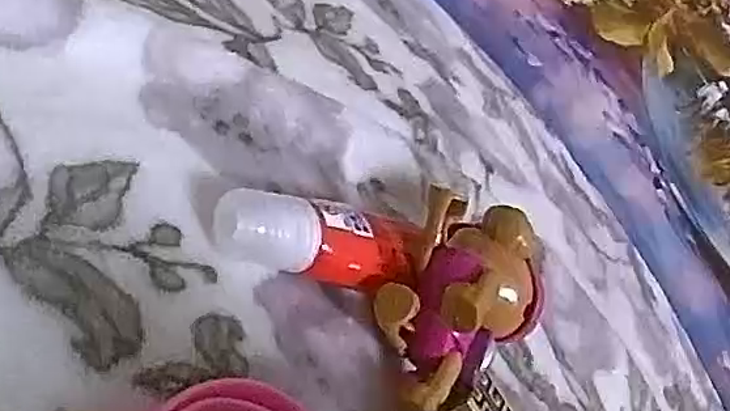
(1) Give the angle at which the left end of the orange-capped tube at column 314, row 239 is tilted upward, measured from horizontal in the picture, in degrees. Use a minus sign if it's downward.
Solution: 12
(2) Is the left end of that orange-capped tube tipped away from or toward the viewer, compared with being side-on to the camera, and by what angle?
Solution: toward the viewer by 30 degrees
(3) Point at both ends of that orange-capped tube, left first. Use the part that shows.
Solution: column 212, row 219 and column 415, row 263
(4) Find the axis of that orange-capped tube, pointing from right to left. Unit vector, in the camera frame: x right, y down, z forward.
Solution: (-0.83, -0.16, -0.54)
